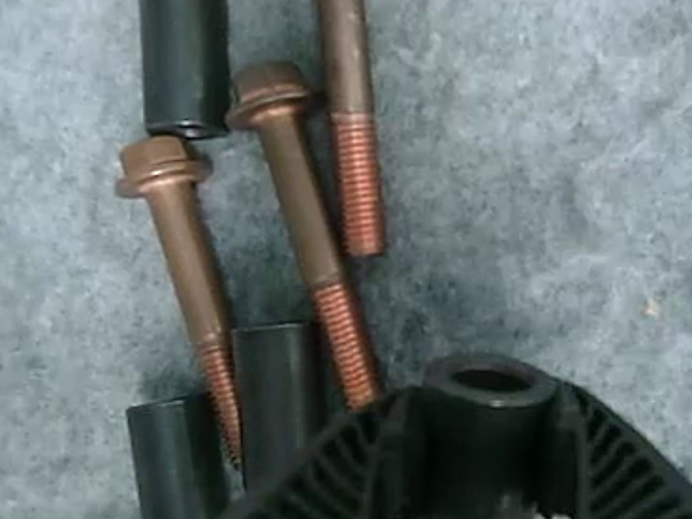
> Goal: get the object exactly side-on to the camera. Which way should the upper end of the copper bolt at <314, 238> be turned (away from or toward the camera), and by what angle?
Turn it toward the camera by 7 degrees
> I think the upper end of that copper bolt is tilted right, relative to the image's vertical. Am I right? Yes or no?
No
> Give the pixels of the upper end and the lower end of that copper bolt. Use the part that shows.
<257, 65> and <368, 404>
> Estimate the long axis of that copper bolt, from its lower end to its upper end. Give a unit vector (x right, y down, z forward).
(-0.31, -0.95, 0.08)
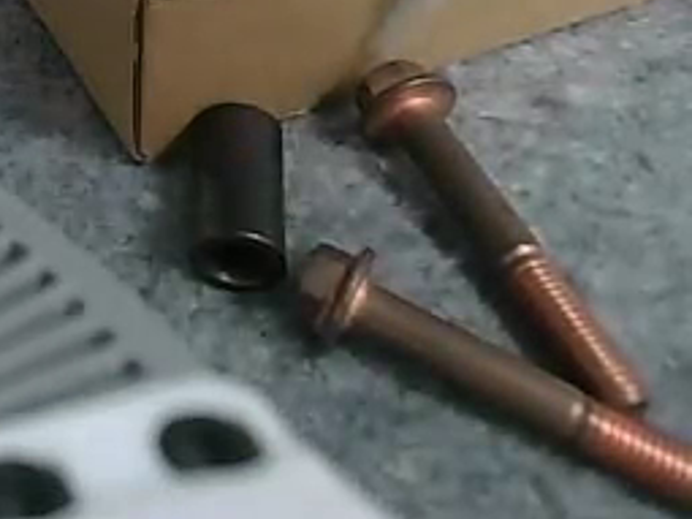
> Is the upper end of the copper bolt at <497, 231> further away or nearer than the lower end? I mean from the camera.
Further away
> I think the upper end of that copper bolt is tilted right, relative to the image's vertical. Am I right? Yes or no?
No
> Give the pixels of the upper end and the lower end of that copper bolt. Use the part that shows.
<372, 71> and <634, 411>
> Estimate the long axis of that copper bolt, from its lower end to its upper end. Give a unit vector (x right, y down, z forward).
(-0.46, -0.77, 0.44)
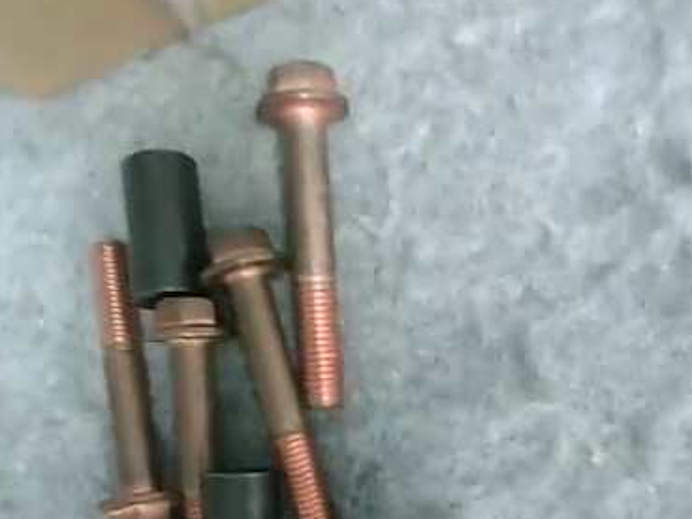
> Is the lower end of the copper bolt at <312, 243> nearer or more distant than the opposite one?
Nearer
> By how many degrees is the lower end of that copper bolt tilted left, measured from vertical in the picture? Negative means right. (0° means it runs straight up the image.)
-5
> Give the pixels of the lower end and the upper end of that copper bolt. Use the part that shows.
<325, 408> and <297, 62>
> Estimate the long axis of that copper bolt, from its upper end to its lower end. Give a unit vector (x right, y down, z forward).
(0.07, 0.99, -0.15)
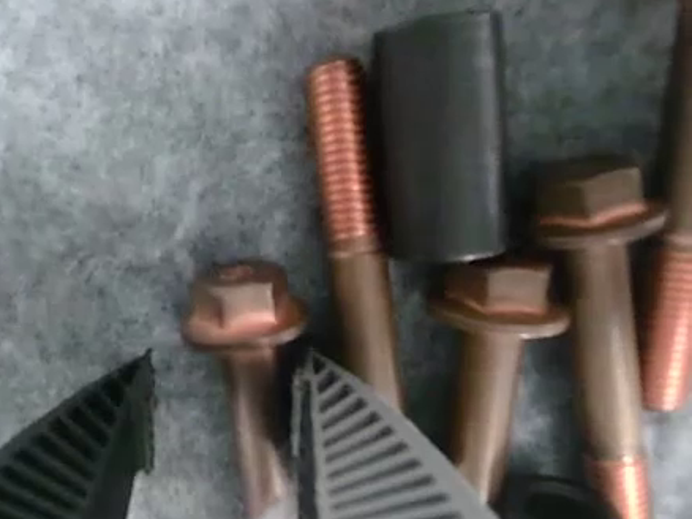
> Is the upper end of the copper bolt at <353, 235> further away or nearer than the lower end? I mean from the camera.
Nearer
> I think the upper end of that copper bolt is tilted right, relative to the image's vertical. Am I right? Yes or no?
No
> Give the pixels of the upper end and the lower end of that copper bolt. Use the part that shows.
<326, 61> and <380, 407>
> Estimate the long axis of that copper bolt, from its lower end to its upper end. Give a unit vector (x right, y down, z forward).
(-0.15, -0.97, -0.18)
